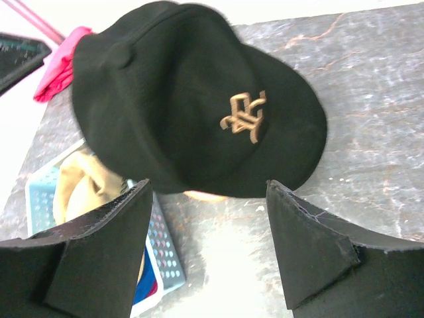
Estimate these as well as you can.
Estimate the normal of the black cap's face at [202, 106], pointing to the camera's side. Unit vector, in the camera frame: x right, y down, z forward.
[0.58, 0.19, -0.79]
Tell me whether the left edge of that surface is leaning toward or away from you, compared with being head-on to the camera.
toward me
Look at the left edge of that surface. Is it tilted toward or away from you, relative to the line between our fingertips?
toward me
